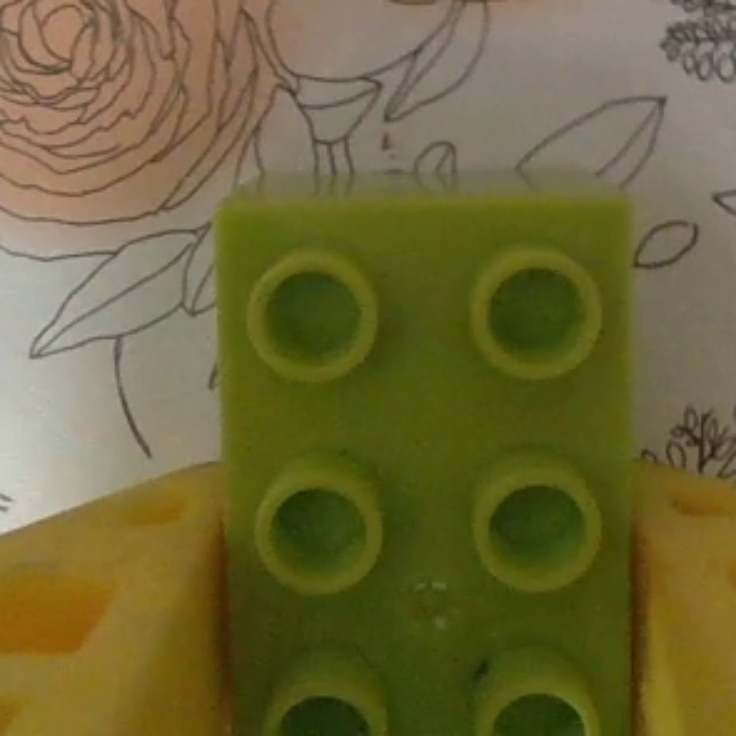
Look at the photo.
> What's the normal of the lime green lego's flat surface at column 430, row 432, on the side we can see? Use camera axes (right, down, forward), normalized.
x=-0.07, y=0.28, z=-0.96
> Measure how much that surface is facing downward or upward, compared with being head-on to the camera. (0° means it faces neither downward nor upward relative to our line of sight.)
20° down.
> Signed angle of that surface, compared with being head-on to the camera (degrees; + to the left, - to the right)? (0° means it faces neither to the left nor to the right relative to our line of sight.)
1
